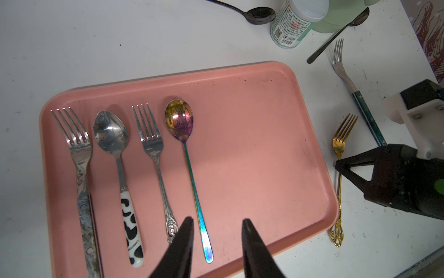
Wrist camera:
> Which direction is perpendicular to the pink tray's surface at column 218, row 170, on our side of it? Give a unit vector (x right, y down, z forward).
[0.22, -0.18, -0.96]
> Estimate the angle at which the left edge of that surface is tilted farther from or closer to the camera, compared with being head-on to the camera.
11° closer to the camera
